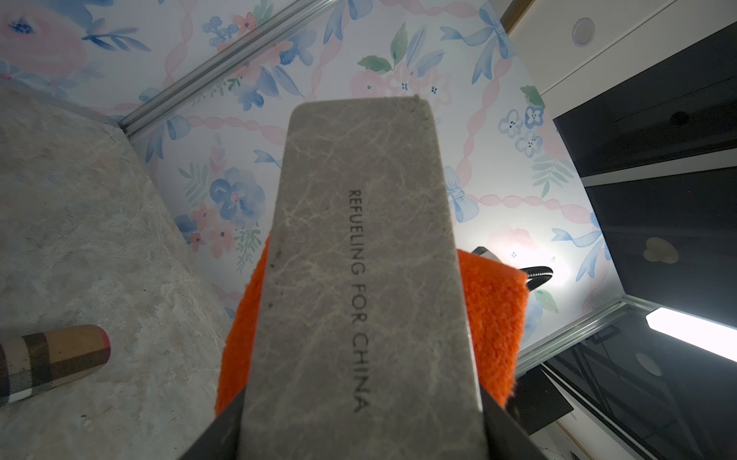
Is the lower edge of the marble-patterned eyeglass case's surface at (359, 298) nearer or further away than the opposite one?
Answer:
nearer
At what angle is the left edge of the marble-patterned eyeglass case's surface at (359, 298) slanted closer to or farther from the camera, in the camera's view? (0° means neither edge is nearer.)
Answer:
farther by 3 degrees
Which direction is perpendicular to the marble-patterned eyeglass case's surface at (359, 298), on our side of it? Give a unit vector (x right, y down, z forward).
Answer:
x=-0.02, y=-0.45, z=-0.89
